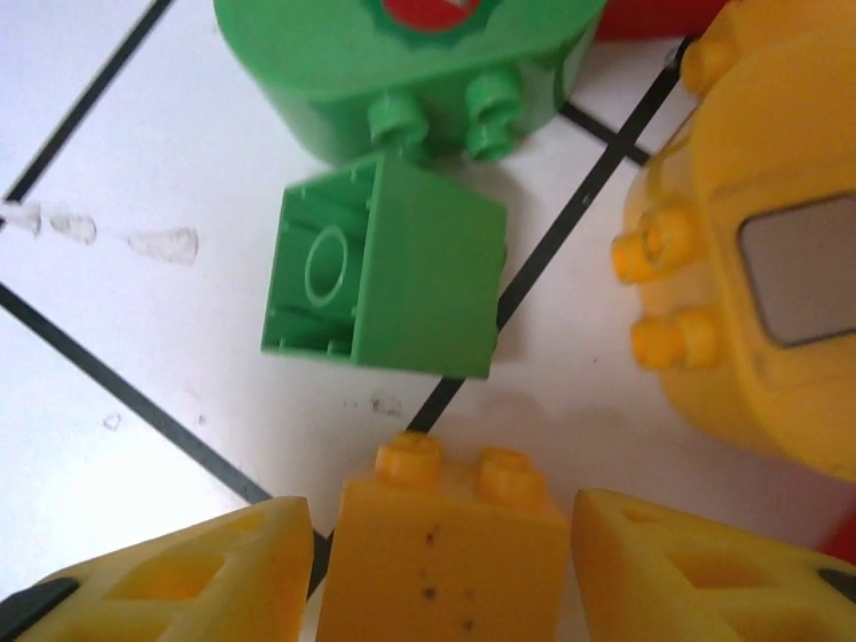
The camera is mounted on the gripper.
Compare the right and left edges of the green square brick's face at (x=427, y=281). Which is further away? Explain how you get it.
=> Normal (right, down, forward): [0.66, 0.01, -0.75]
Result: the right edge
